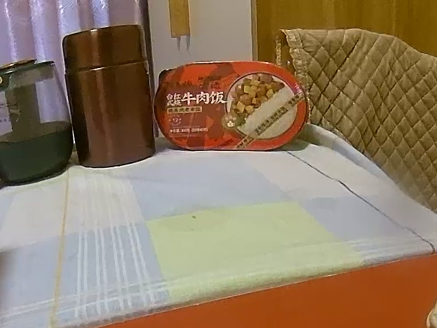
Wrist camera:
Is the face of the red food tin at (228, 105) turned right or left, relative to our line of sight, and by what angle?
6 degrees left
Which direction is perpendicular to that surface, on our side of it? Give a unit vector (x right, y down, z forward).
[-0.12, 0.01, -0.99]
